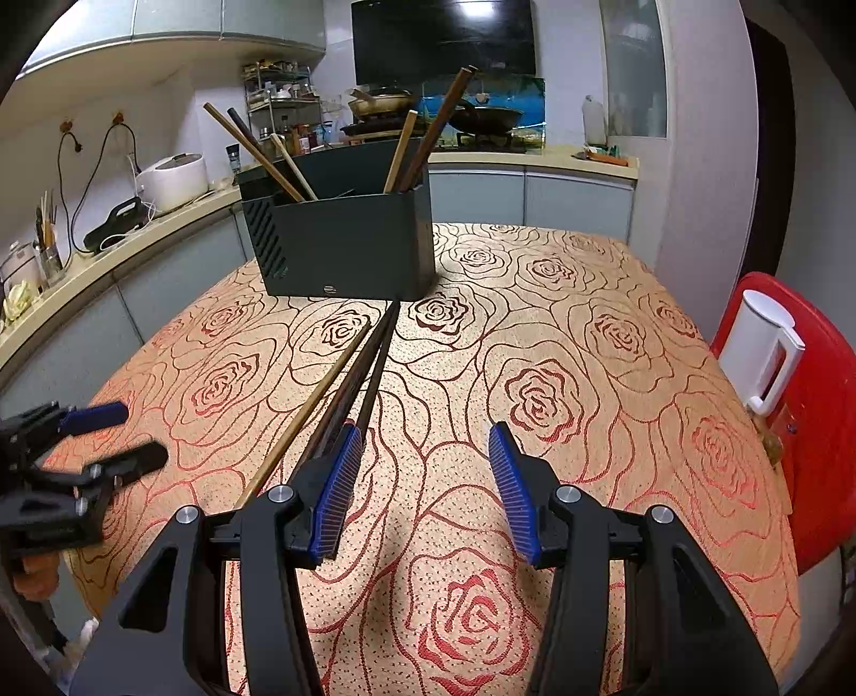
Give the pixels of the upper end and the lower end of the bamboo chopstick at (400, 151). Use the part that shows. (414, 110) and (386, 193)
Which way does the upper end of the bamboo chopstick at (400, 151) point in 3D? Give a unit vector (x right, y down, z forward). (0.31, -0.45, -0.84)
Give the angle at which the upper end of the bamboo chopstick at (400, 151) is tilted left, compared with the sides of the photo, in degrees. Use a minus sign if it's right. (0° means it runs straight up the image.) -18
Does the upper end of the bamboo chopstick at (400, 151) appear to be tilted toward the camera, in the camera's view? Yes
